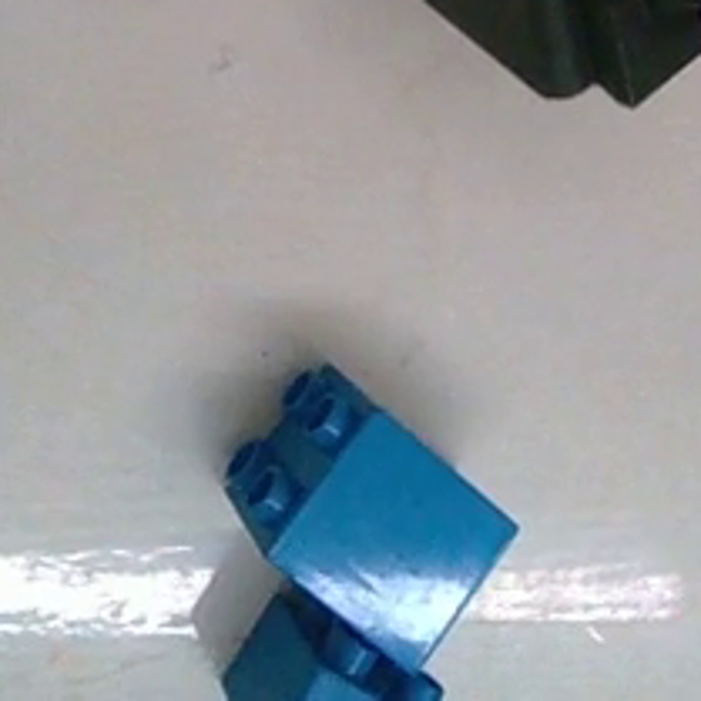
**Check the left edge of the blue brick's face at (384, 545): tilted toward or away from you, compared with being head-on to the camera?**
Toward

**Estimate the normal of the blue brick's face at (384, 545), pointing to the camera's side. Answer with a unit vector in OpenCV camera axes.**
(0.32, 0.19, -0.93)

